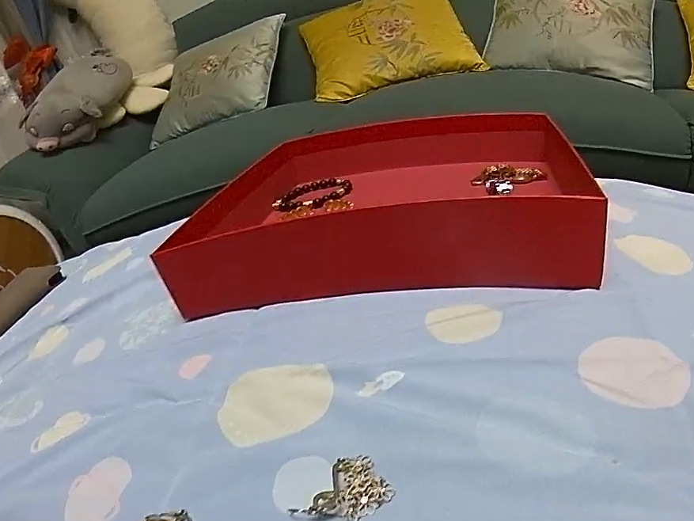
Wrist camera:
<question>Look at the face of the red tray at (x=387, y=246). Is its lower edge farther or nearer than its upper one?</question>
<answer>farther</answer>
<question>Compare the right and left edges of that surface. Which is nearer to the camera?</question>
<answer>right</answer>
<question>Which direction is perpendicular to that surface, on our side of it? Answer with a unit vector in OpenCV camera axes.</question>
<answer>x=-0.21, y=0.49, z=-0.85</answer>
